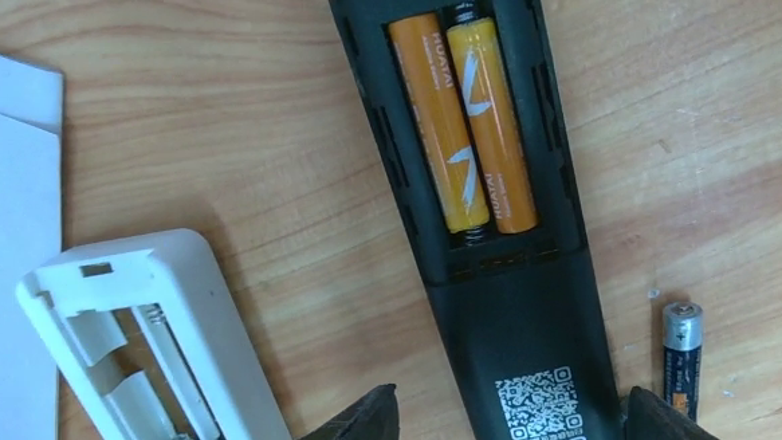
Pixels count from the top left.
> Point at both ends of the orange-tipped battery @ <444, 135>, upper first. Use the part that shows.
<412, 17> and <472, 239>
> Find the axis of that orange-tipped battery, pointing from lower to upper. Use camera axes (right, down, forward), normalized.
x=-0.29, y=-0.94, z=-0.20
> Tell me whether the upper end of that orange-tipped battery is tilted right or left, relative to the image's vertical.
left
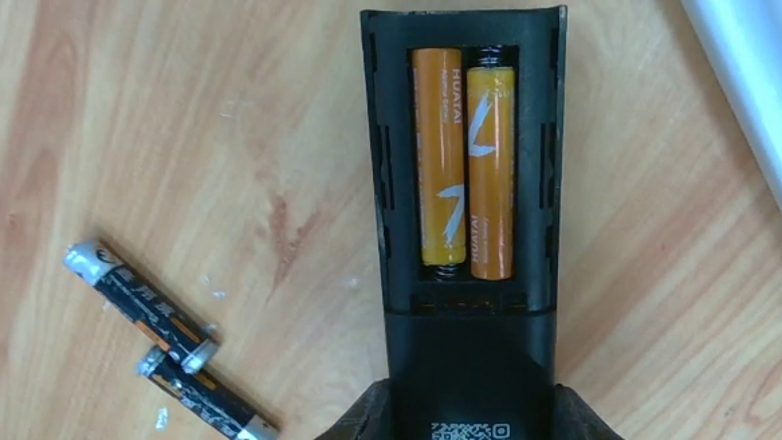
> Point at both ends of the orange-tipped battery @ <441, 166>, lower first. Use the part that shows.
<446, 274> and <434, 49>
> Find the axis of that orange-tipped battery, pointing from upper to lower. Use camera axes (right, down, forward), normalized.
x=0.07, y=0.98, z=0.19
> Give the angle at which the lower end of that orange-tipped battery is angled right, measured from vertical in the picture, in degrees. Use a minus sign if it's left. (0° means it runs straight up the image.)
3
